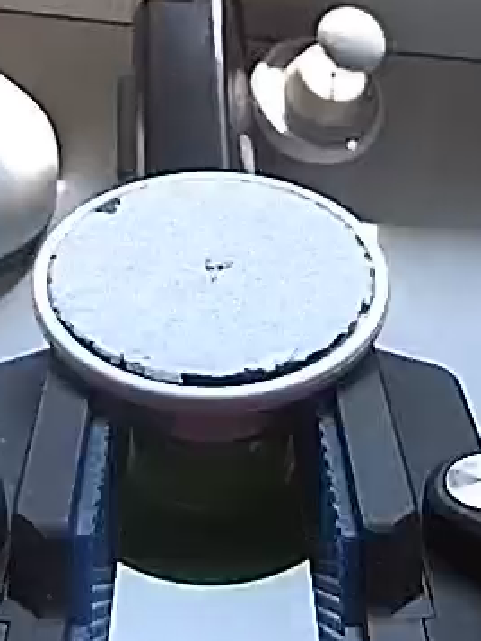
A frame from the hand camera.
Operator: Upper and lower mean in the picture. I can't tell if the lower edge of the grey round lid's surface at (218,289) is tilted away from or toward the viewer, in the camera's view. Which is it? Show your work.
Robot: Normal (right, down, forward): x=0.00, y=-0.71, z=-0.70
Result: toward
